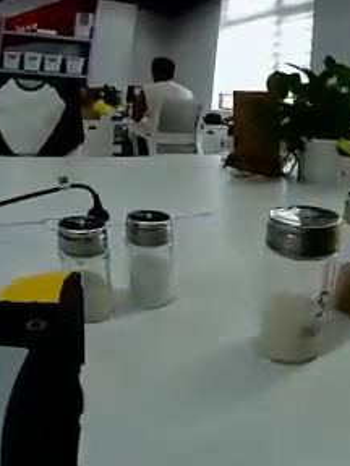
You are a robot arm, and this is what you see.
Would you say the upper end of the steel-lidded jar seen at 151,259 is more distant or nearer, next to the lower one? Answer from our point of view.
nearer
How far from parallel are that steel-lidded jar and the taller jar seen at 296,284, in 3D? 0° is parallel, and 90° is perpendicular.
3 degrees
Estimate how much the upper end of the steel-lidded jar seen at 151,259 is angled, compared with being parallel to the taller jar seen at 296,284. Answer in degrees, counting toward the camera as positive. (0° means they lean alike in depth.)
-2
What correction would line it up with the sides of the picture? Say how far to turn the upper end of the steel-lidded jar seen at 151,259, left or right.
turn it 3 degrees right
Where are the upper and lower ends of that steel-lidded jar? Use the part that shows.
149,210 and 154,308
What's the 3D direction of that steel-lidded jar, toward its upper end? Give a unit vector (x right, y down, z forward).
[0.00, -0.94, -0.33]
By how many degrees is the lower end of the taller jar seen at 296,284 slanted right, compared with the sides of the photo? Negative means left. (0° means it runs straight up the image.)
-9
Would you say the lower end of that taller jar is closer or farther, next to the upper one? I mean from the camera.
farther
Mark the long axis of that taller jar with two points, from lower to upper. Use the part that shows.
283,362 and 307,205
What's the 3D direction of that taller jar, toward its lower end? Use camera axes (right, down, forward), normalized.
[-0.04, 0.93, 0.35]
